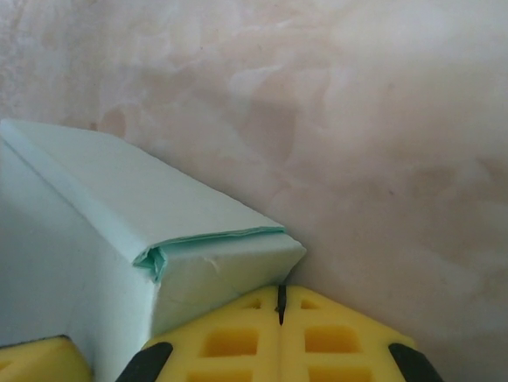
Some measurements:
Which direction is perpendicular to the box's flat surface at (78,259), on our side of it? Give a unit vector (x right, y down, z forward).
[-0.65, 0.02, -0.76]

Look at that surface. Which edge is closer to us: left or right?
Right

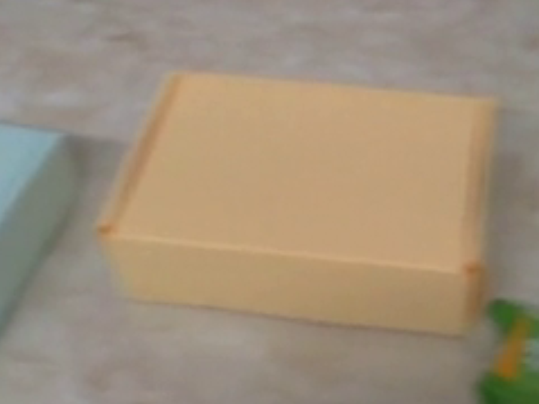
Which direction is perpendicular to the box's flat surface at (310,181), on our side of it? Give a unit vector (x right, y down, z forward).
[-0.10, -0.67, -0.74]

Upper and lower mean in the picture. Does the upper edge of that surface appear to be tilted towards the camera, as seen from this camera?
No

